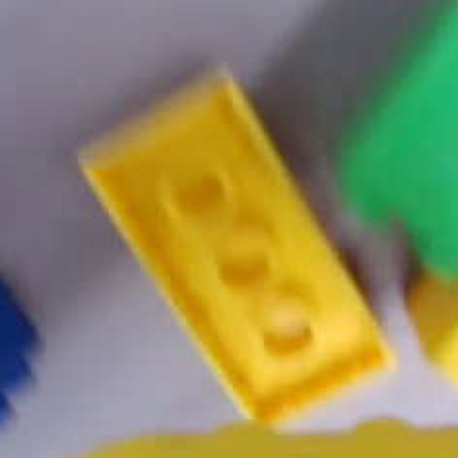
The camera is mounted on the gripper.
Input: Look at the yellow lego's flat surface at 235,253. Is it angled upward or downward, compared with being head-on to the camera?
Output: down
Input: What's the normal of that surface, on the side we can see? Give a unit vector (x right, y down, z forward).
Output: [-0.09, 0.30, -0.95]
